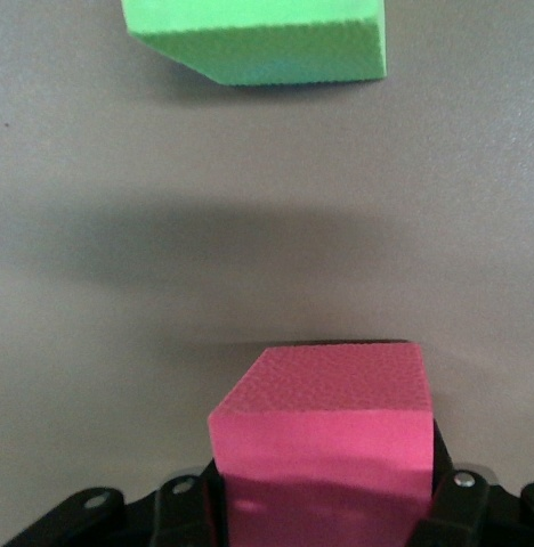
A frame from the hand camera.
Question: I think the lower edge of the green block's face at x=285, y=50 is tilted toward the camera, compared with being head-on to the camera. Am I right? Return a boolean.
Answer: false

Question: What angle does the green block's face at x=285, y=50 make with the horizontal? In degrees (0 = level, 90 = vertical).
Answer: 89°

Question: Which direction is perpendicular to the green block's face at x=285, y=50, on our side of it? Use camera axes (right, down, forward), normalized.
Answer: x=0.06, y=0.98, z=0.18

